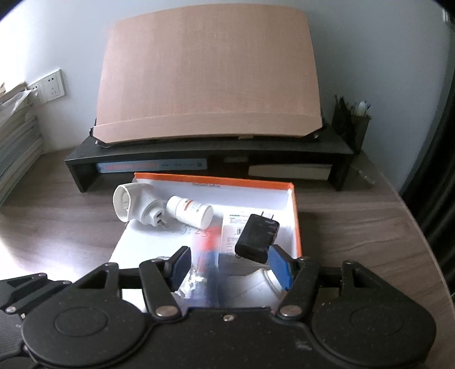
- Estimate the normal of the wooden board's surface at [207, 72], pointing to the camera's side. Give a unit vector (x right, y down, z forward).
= x=-0.03, y=0.08, z=-1.00
